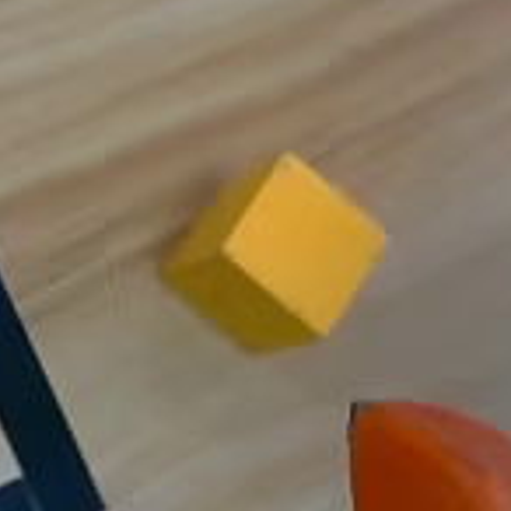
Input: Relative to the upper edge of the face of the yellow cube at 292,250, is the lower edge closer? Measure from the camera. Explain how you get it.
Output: Normal (right, down, forward): x=0.47, y=-0.16, z=-0.87
Result: yes
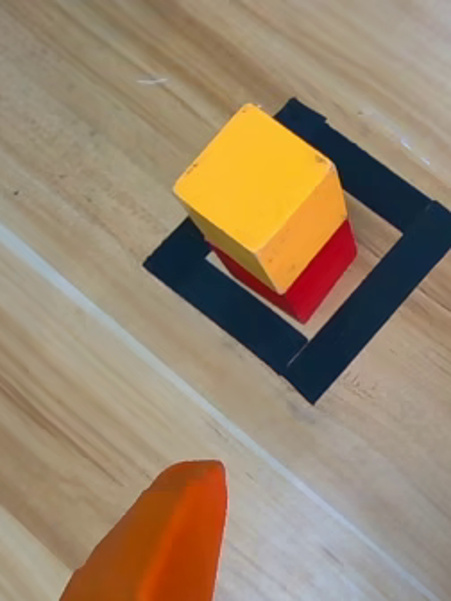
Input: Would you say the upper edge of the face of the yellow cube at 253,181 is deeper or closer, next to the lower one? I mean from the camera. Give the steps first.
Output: Normal (right, down, forward): x=-0.27, y=-0.33, z=-0.91
Result: deeper
